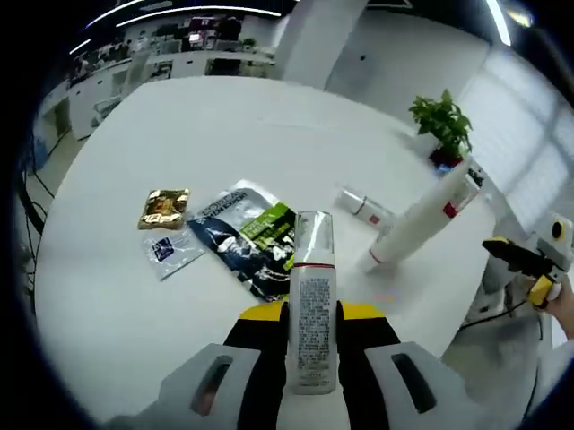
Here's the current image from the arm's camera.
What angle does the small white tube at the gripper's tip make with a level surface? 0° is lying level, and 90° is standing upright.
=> 7 deg
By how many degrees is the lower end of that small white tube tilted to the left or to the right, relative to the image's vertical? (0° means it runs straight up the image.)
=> 0 deg
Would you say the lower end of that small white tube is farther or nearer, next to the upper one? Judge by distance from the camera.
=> nearer
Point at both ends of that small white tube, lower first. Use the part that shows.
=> (311, 394) and (311, 211)
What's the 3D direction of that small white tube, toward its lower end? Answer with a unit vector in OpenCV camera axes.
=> x=-0.06, y=0.83, z=-0.56
